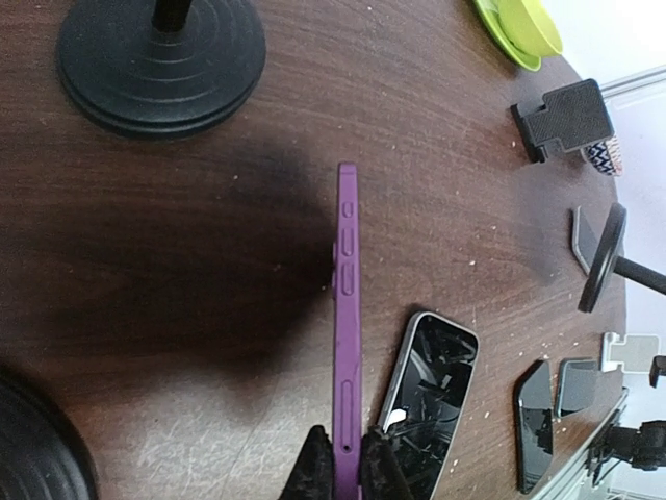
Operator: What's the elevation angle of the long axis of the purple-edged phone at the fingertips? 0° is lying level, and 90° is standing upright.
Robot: 22 degrees.
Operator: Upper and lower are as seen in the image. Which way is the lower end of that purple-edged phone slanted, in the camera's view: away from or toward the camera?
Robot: Toward the camera.
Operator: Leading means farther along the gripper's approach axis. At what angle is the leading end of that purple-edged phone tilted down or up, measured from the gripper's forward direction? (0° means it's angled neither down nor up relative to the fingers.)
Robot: Up by 34 degrees.
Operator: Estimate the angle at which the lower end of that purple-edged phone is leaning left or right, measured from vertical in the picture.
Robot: 0 degrees.
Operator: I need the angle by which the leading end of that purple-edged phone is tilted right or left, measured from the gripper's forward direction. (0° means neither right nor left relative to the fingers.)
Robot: 0 degrees.
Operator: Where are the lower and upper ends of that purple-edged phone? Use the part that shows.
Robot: column 346, row 499 and column 347, row 164
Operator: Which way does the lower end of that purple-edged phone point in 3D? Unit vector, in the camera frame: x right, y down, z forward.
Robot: x=-0.02, y=0.83, z=-0.56
